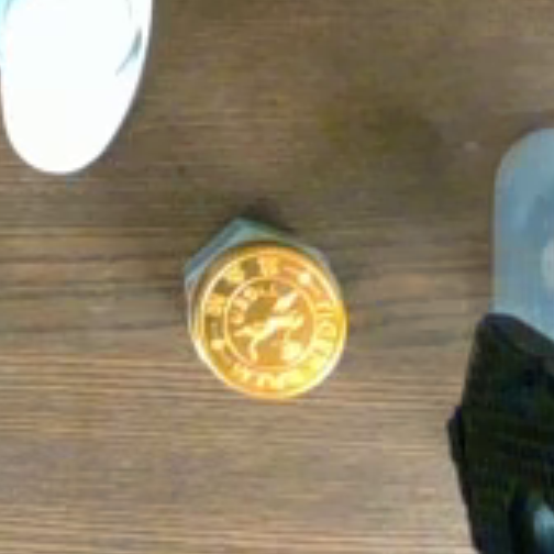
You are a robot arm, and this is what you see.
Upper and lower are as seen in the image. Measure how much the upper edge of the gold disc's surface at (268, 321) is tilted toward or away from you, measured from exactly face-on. toward by 10°
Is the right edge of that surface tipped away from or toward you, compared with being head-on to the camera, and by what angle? away by 6°
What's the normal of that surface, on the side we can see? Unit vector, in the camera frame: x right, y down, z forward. [0.11, 0.14, -0.98]
